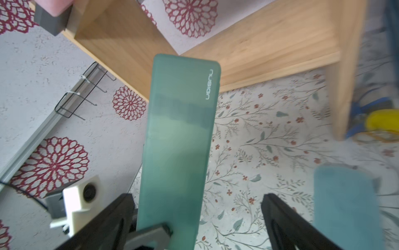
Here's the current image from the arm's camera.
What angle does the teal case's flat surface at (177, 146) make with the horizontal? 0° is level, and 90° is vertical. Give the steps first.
Normal (right, down, forward): [-0.04, 0.14, -0.99]
Up: [-0.58, -0.52, -0.63]
Result: 55°

